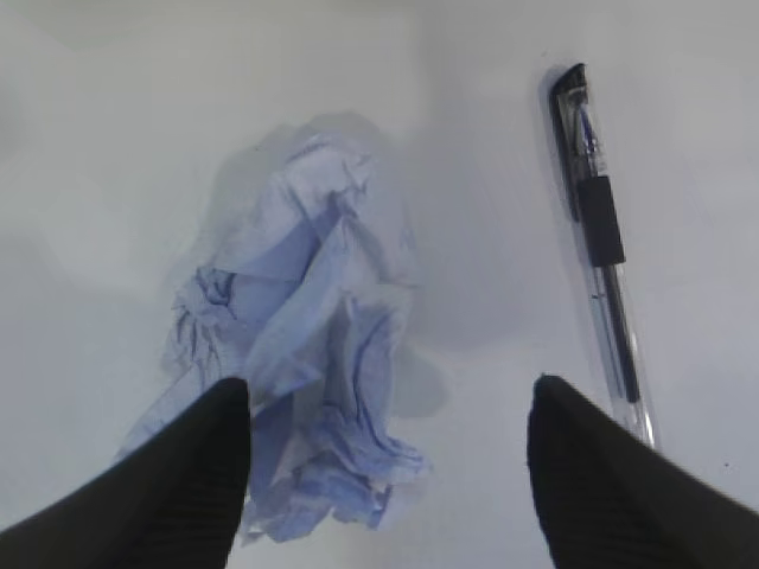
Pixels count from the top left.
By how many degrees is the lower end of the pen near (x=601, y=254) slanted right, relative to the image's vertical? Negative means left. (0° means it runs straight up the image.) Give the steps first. Ends: lower (x=637, y=447); upper (x=567, y=67)
Result: 10
